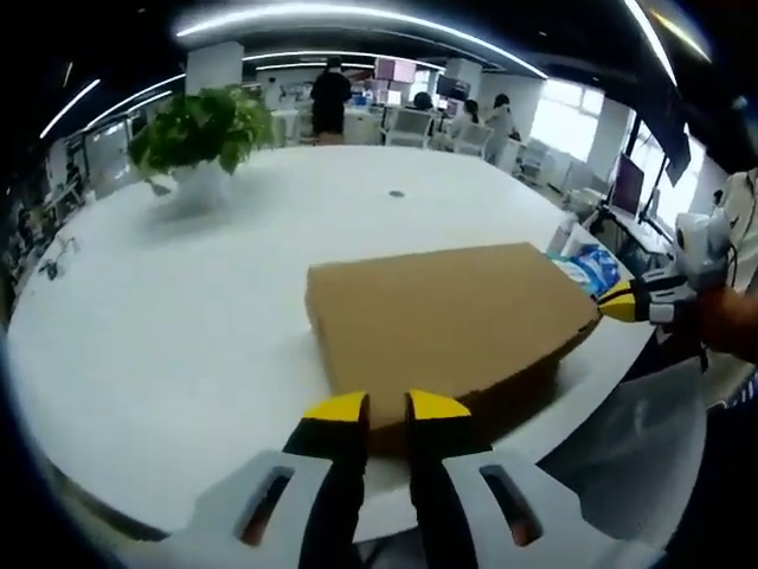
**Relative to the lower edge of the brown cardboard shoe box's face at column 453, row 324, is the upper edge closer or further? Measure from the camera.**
Further

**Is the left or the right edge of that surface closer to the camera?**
The left edge

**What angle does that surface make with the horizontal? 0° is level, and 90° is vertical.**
2°

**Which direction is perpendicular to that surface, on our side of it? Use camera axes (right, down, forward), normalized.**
[0.12, -0.74, -0.66]

